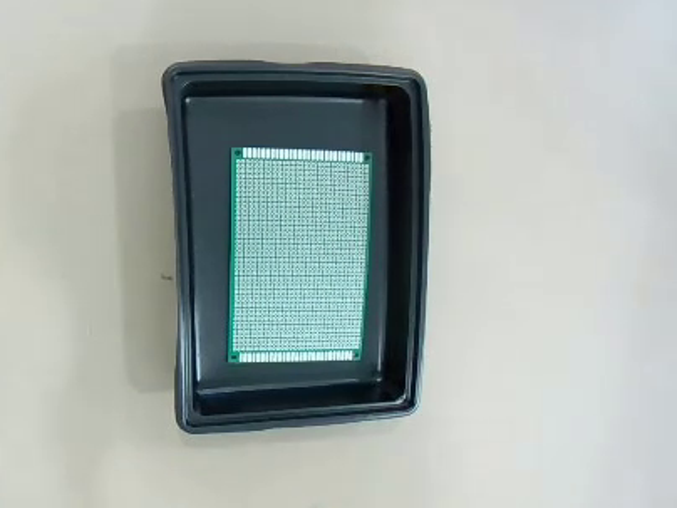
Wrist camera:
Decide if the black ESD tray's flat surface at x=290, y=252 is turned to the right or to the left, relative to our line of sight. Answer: right
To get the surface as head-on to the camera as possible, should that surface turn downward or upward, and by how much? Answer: turn it 7° up
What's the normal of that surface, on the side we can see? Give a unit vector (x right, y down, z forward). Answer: (0.32, 0.13, -0.94)
